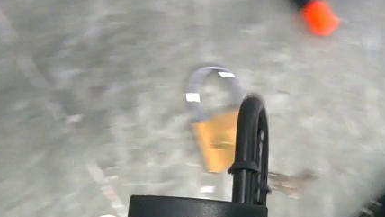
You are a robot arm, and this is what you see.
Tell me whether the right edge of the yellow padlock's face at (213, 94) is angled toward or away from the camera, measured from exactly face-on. away
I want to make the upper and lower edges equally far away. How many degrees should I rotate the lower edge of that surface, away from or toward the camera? turn it away from the camera by 14 deg
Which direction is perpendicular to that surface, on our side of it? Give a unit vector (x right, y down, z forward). x=0.38, y=-0.19, z=-0.91
